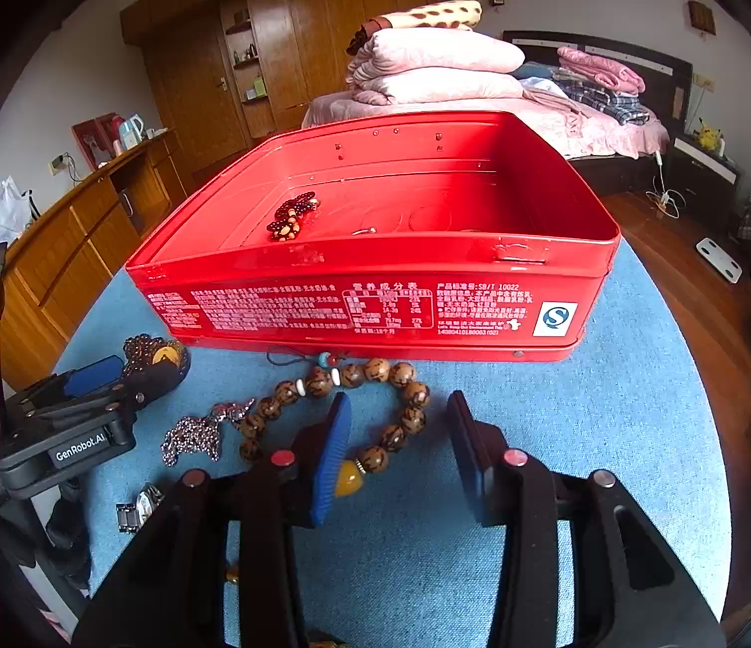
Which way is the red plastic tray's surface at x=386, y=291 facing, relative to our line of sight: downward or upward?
Downward
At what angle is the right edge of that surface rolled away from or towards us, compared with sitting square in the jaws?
7 degrees towards us
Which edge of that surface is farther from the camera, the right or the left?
The left edge
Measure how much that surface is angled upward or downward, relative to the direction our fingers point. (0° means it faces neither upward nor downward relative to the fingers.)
35 degrees downward
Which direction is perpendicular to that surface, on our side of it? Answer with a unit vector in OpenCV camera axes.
x=-0.17, y=0.75, z=-0.64
